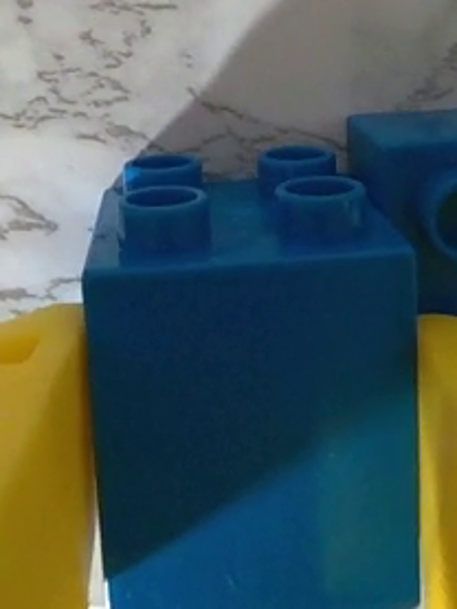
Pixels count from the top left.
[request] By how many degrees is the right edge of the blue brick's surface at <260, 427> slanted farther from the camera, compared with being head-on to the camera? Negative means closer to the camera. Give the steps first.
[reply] Normal (right, down, forward): (0.04, 0.38, -0.92)
Result: 5
